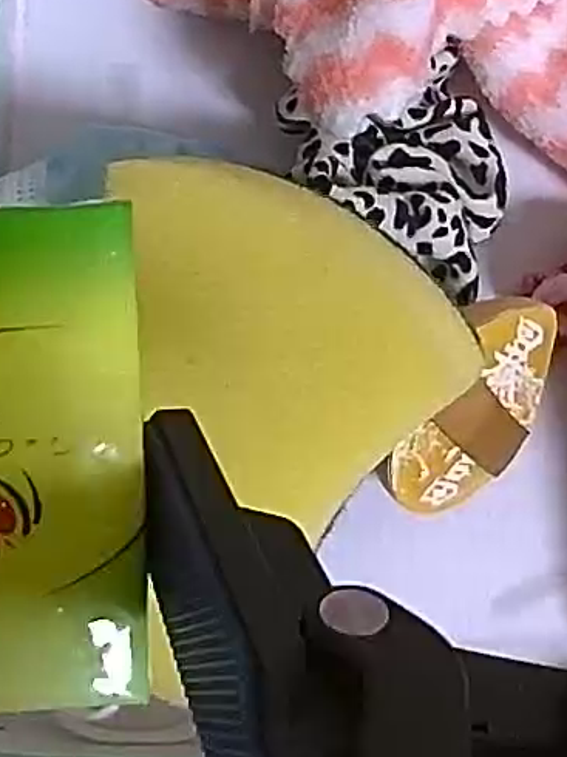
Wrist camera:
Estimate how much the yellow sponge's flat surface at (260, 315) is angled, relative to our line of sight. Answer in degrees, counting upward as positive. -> -2
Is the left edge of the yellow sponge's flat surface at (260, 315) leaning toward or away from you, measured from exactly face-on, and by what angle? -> Away by 15 degrees.
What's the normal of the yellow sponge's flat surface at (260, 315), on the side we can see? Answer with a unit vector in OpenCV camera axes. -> x=-0.24, y=0.09, z=-0.97
